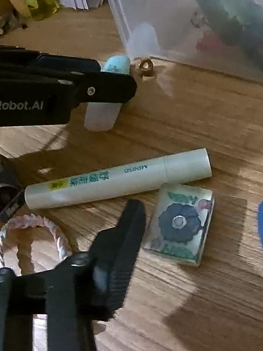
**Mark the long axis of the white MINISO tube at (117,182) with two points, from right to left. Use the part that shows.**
(209,161) and (25,200)

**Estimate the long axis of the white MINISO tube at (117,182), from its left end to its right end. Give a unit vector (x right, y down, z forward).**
(0.95, -0.21, -0.22)

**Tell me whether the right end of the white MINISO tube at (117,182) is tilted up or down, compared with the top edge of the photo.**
Up

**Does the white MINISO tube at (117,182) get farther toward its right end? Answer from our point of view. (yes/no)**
No

